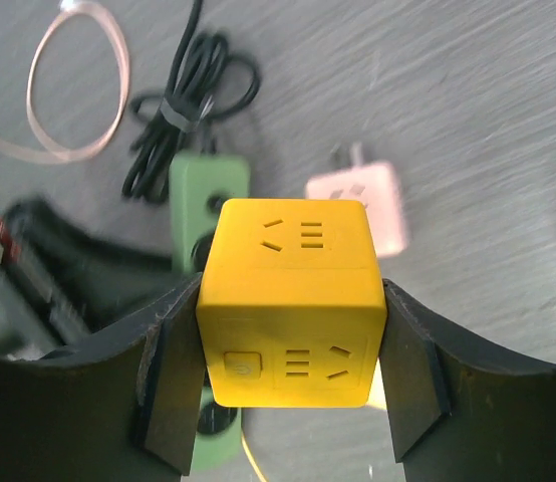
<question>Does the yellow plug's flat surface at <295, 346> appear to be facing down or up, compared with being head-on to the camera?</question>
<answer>down</answer>
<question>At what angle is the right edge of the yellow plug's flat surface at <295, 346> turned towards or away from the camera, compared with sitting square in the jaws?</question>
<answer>1 degree away from the camera</answer>
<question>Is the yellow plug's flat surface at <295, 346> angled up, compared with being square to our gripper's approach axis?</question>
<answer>yep</answer>
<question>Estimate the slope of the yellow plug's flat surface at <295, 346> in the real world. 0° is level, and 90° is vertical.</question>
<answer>36 degrees</answer>
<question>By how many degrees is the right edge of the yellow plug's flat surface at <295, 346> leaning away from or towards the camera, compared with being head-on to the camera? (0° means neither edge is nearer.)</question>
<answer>0 degrees</answer>
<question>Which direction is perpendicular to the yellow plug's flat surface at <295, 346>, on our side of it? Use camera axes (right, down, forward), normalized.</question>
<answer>x=-0.04, y=0.55, z=-0.84</answer>
